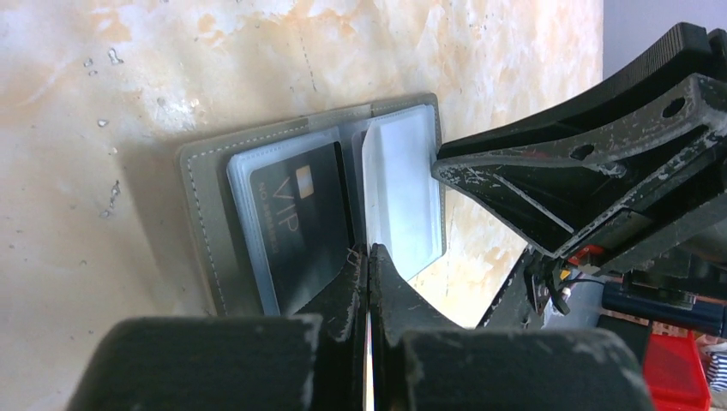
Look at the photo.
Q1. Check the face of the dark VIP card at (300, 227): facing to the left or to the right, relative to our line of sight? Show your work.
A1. Normal (right, down, forward): (0.78, 0.10, -0.62)
Result: right

